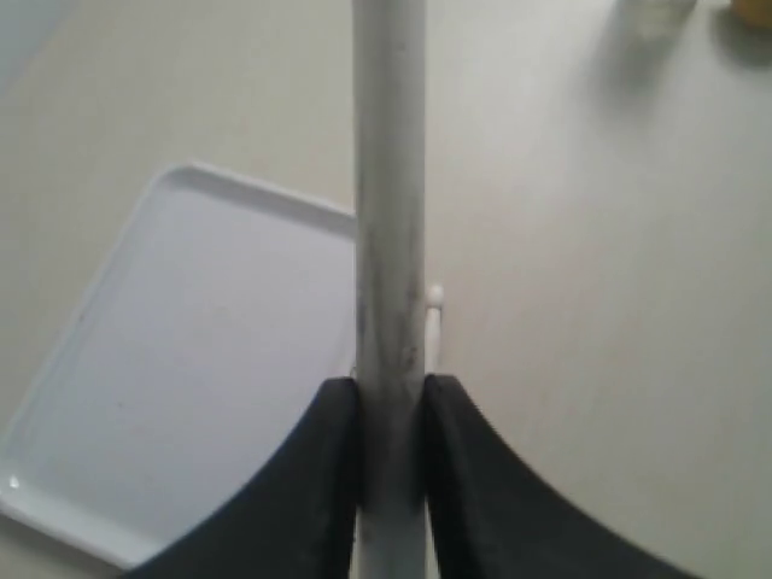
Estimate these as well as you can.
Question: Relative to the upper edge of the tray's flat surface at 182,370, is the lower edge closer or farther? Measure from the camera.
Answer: closer

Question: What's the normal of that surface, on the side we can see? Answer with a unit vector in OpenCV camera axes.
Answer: (-0.03, -0.37, -0.93)

